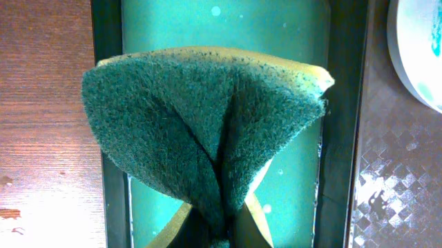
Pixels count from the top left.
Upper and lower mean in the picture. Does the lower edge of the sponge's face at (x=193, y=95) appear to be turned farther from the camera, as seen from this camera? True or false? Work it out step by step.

Normal (right, down, forward): [-0.03, 0.27, -0.96]
Result: true

